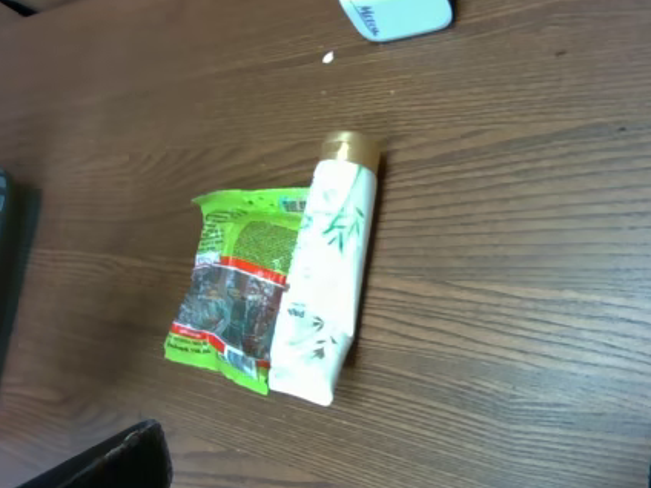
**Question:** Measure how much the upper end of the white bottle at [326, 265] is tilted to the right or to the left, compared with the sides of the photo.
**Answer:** 11° right

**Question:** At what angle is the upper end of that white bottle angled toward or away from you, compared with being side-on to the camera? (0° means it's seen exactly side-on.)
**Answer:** 7° away

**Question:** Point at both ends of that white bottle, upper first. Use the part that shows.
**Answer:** [353, 132] and [300, 401]

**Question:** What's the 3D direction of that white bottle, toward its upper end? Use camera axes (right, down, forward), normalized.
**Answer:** x=0.19, y=-0.97, z=0.15

